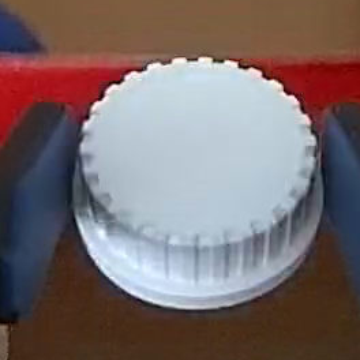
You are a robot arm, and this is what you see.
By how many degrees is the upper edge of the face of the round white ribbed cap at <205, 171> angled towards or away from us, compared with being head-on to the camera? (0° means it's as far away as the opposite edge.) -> 39° away
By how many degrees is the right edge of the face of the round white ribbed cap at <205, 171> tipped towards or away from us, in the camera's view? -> 2° towards
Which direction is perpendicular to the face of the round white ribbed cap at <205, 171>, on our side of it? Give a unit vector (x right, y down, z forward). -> (-0.04, -0.63, -0.78)
